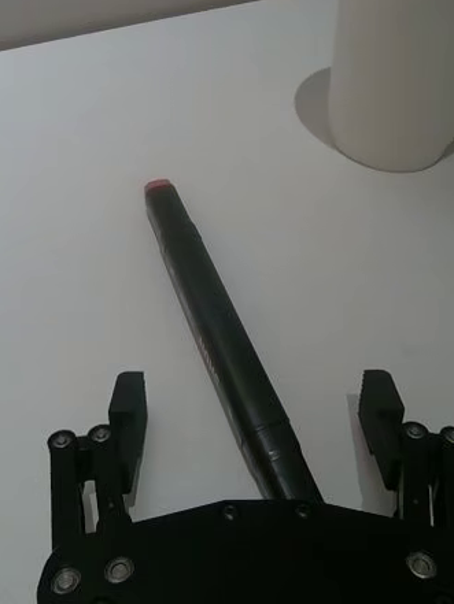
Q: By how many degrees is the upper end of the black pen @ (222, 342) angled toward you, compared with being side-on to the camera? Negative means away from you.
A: -31
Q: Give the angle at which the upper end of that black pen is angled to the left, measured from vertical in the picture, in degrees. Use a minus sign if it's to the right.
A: 24
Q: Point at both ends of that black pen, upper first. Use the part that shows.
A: (151, 182) and (298, 511)
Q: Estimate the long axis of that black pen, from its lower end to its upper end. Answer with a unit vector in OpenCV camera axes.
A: x=-0.36, y=-0.77, z=0.53
